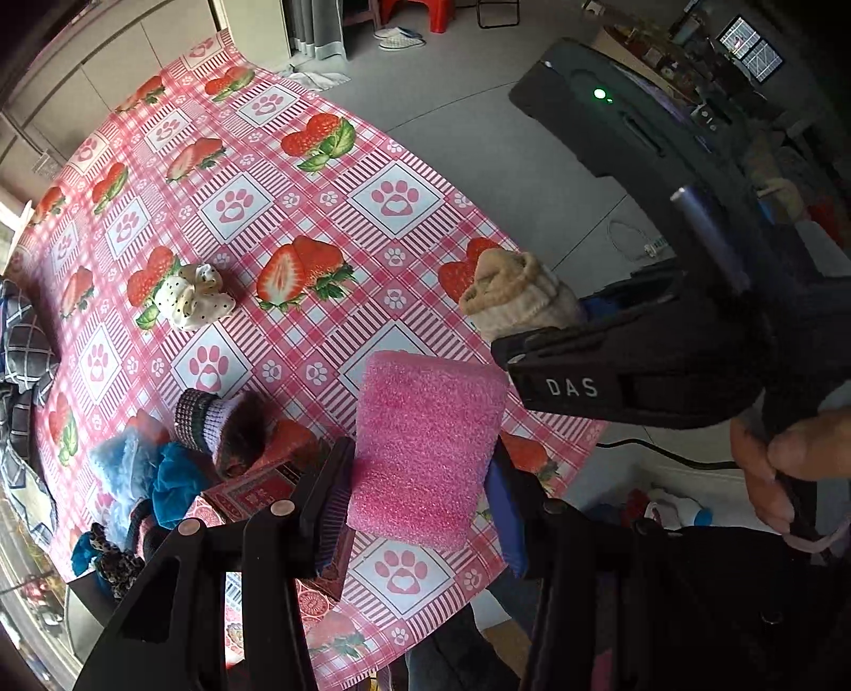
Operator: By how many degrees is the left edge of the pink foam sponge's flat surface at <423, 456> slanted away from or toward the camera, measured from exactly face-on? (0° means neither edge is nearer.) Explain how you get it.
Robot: Normal (right, down, forward): (-0.09, 0.03, -1.00)
Result: 6° away from the camera
